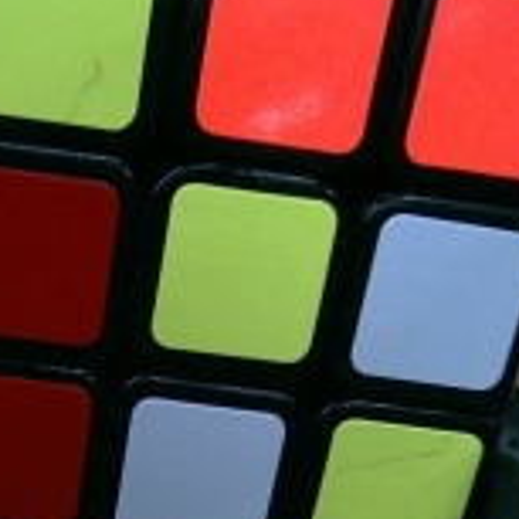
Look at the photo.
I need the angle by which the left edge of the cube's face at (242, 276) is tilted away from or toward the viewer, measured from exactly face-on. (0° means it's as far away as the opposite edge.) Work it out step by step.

Normal (right, down, forward): [0.15, 0.19, -0.97]
Result: toward by 7°

